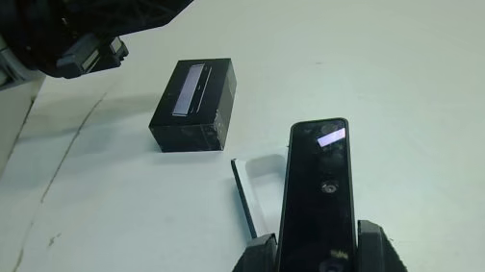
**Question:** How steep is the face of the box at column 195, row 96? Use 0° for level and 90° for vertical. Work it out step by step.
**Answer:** Normal (right, down, forward): (-0.15, -0.77, -0.63)
Up: (-0.17, -0.79, -0.58)
Result: 3 deg.

